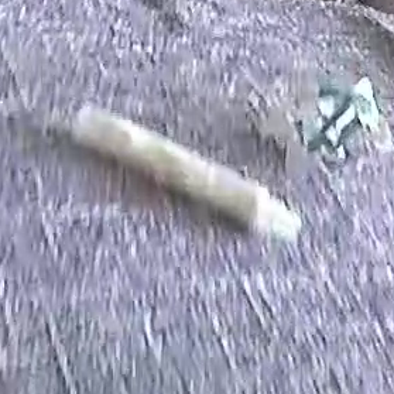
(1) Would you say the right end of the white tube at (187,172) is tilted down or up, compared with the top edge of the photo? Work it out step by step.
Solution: Ends: right (299,233); left (72,117)
Result: down
